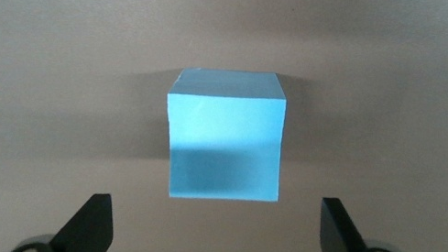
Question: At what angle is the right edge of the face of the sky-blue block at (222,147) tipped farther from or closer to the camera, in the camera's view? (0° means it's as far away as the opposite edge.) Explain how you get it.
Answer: Normal (right, down, forward): (-0.01, 0.32, -0.95)
Result: 1 degree closer to the camera

